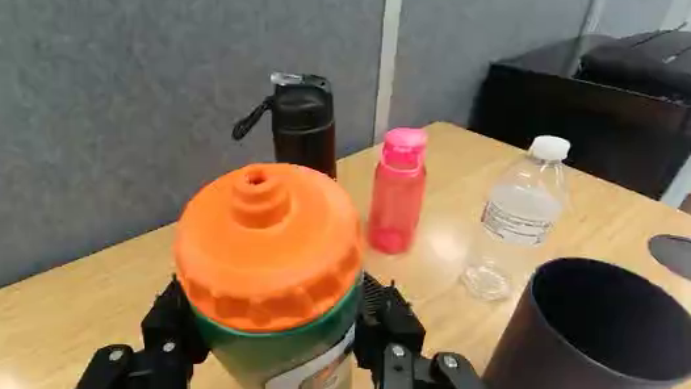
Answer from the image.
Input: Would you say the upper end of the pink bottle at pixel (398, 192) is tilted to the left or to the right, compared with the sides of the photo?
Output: To the right.
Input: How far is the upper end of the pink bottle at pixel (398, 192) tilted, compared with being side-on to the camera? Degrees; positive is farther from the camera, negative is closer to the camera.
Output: -32
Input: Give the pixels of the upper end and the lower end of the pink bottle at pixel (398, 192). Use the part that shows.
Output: (407, 128) and (390, 253)
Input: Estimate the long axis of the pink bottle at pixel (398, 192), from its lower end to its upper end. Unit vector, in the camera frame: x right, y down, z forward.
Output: [0.02, -0.85, -0.53]
